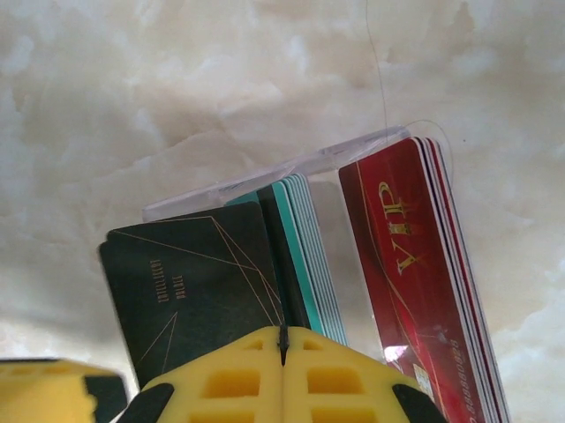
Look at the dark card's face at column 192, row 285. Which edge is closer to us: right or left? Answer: Right.
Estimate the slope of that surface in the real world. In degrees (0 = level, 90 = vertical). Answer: 7 deg.
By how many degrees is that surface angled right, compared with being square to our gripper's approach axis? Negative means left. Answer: -5
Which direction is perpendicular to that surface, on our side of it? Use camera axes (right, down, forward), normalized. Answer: [-0.08, -0.04, -1.00]
